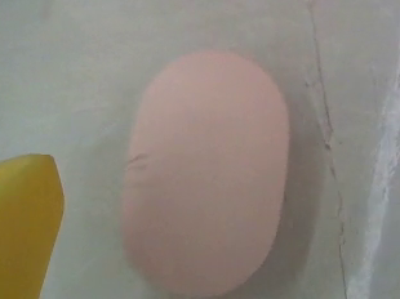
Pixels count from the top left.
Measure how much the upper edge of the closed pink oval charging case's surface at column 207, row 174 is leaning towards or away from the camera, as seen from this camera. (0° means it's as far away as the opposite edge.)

6 degrees towards.

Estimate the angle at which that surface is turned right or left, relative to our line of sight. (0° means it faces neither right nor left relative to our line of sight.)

2 degrees right.

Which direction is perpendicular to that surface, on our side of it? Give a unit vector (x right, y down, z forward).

[0.02, 0.05, -1.00]

